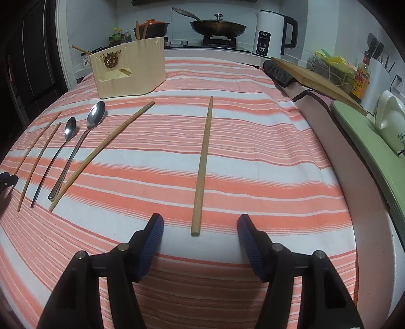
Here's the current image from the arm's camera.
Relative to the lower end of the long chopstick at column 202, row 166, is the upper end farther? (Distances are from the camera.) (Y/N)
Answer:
Y
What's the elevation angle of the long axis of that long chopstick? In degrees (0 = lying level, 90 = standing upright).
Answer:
0 deg
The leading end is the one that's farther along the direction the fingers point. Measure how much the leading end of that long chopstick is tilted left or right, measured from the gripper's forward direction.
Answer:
8 deg right
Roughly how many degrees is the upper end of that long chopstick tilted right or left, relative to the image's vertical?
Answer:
7 deg right
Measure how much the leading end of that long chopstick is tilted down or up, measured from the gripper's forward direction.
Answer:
37 deg up
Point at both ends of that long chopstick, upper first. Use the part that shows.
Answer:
column 211, row 96 and column 193, row 235
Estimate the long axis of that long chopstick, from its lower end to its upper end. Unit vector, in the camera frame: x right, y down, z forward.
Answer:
x=0.10, y=-0.74, z=0.67
